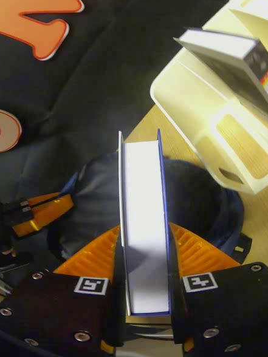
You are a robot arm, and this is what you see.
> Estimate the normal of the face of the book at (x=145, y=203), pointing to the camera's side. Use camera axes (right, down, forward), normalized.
x=-0.20, y=-0.19, z=-0.96
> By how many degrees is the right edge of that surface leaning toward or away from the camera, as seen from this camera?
toward by 8 degrees
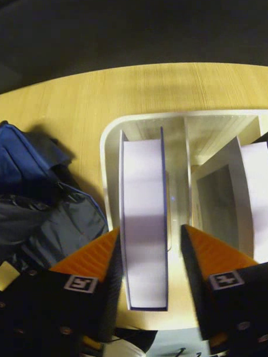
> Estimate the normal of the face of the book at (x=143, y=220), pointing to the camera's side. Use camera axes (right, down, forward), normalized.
x=-0.20, y=-0.11, z=-0.97
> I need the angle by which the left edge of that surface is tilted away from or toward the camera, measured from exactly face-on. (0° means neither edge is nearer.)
away by 9 degrees
